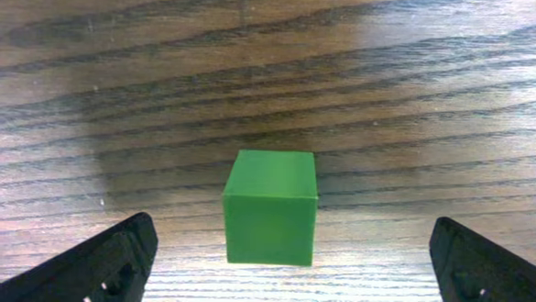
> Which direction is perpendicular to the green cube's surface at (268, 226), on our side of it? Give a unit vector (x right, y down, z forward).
(-0.09, 0.41, -0.91)
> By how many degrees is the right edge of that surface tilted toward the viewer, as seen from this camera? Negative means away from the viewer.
6
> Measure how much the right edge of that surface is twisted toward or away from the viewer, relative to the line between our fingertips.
0°
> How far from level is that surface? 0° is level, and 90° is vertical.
3°
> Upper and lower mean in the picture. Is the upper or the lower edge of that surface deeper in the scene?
lower
